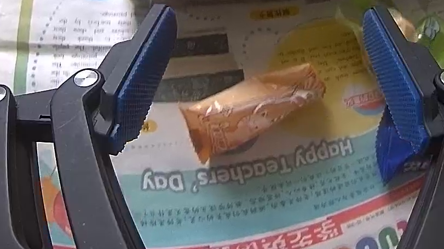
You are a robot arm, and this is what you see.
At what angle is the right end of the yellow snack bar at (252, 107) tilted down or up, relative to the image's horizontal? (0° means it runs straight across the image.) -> up by 28 deg
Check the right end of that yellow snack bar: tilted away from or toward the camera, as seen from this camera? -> away from the camera
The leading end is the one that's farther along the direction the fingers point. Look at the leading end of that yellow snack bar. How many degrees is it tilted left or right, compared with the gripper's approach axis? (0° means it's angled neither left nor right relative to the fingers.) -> right by 55 deg
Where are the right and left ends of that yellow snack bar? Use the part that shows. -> (315, 70) and (187, 139)
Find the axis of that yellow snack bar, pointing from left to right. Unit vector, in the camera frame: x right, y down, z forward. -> (0.86, -0.47, 0.17)
